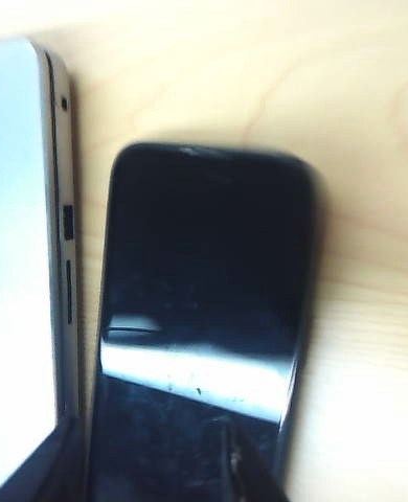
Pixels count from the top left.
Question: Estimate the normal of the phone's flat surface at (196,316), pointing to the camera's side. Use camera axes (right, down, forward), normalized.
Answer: (-0.41, 0.09, -0.91)

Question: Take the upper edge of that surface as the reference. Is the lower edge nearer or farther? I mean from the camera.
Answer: Farther

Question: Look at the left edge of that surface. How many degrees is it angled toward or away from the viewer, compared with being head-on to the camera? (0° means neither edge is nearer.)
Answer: Away from the viewer by 26 deg

